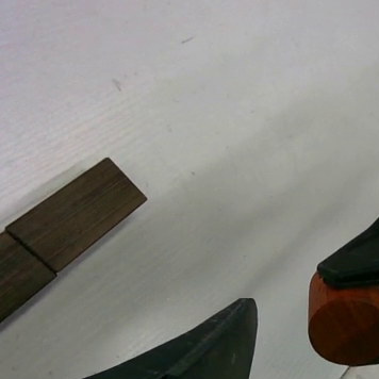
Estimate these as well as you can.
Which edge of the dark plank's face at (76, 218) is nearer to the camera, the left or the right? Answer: left
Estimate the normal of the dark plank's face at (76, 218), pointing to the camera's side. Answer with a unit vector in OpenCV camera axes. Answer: x=0.40, y=-0.29, z=-0.87
